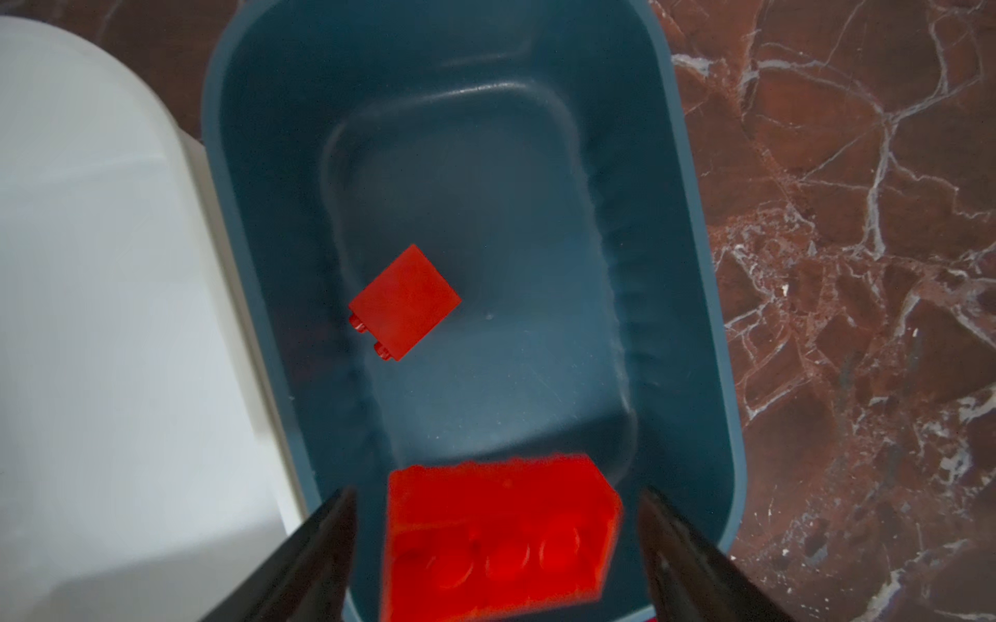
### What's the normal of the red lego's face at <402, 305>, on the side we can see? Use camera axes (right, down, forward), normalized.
x=0.14, y=0.04, z=-0.99

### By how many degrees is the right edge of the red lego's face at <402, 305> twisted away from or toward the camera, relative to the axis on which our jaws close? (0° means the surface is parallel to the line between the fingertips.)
Away by 7°.

